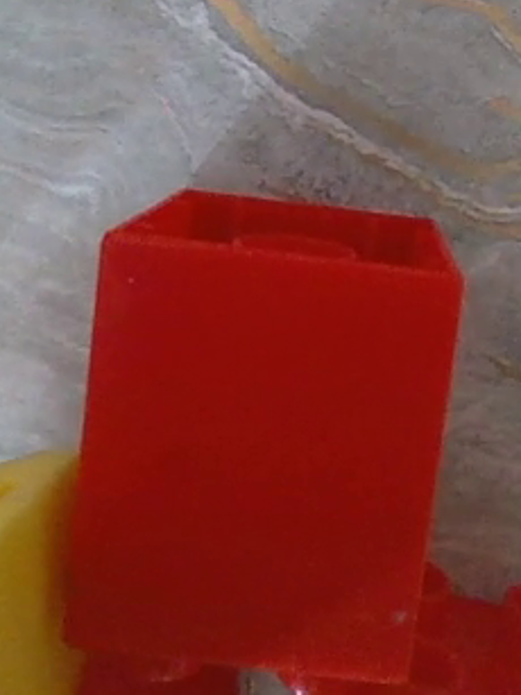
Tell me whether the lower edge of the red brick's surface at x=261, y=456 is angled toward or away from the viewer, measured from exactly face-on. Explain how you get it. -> Normal (right, down, forward): [-0.13, 0.28, -0.95]
Result: Away from the viewer
